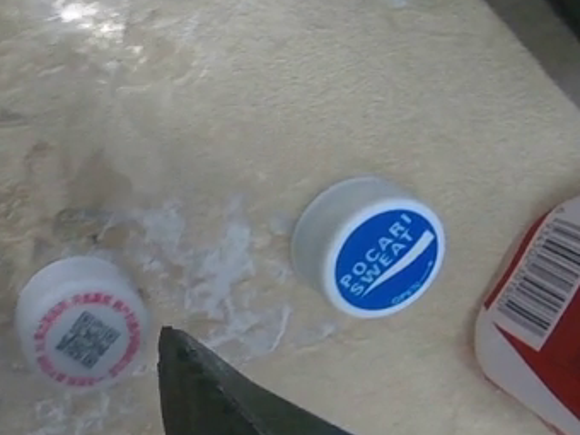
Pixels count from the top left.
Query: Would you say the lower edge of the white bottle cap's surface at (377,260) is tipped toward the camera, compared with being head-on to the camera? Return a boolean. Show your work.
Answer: Normal (right, down, forward): [0.41, 0.31, -0.86]
Result: false
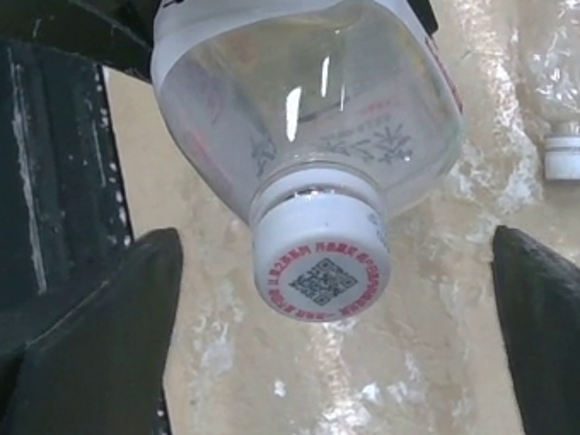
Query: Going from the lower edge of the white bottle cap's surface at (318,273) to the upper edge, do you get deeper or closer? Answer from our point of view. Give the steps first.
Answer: Normal (right, down, forward): [0.02, 0.62, -0.79]
Result: closer
